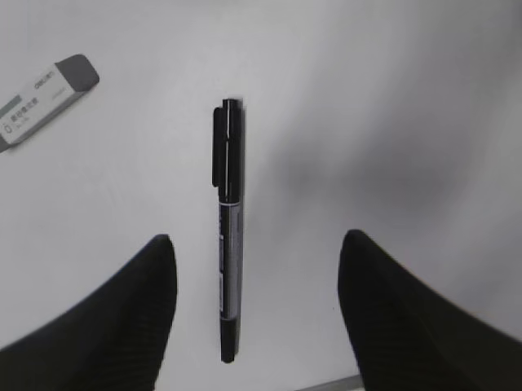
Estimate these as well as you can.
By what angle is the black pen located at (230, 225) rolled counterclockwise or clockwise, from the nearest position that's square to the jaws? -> clockwise by 1 deg
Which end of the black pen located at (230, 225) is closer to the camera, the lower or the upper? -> upper
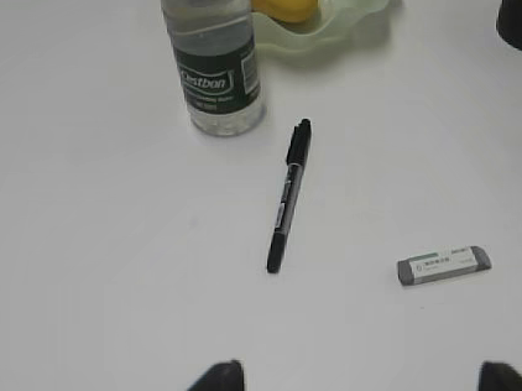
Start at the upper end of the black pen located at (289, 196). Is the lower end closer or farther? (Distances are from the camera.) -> closer
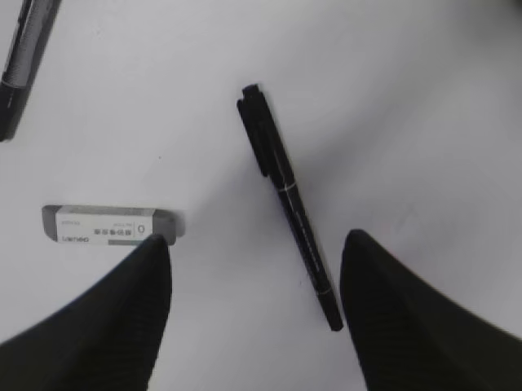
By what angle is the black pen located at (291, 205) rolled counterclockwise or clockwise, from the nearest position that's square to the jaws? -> counterclockwise by 21 deg
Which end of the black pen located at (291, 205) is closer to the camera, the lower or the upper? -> upper
